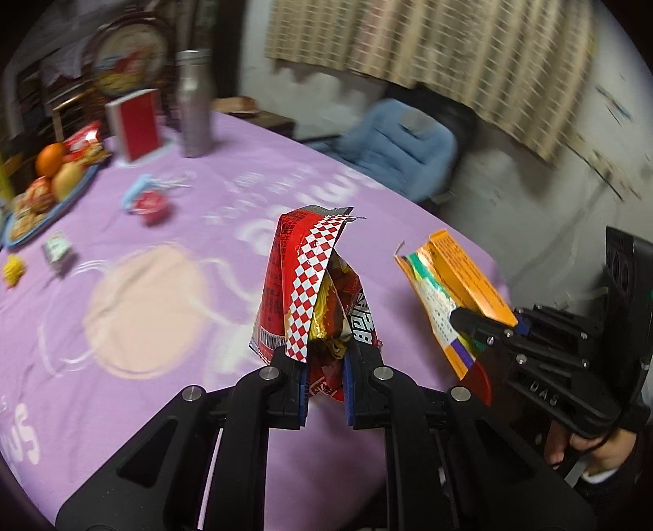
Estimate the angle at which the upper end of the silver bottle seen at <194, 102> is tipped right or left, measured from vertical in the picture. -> left by 3 deg
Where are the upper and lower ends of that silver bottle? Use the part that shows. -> <193, 48> and <200, 156>
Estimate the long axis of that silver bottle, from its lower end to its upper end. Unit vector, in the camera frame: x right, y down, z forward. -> (0.07, -0.74, -0.67)
